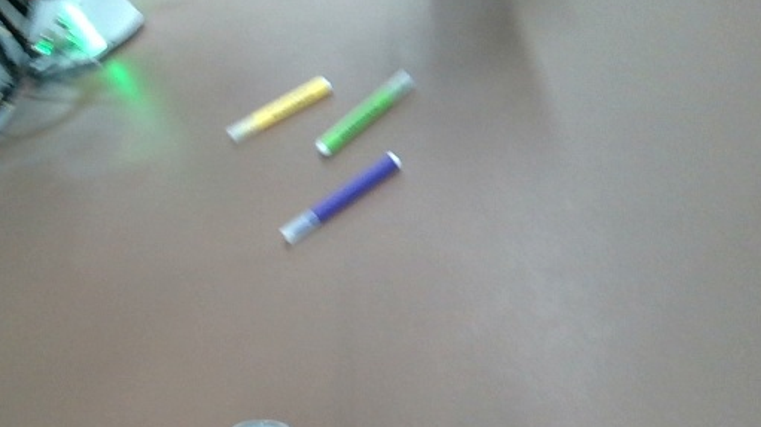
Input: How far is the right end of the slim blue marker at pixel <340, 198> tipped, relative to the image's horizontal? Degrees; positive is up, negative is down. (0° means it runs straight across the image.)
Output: 35
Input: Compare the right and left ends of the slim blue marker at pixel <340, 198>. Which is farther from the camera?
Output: Right
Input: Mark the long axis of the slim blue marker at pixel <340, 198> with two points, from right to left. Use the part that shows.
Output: <398, 158> and <284, 238>
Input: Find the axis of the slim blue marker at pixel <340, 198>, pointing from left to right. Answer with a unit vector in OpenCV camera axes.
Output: x=0.80, y=-0.56, z=0.21
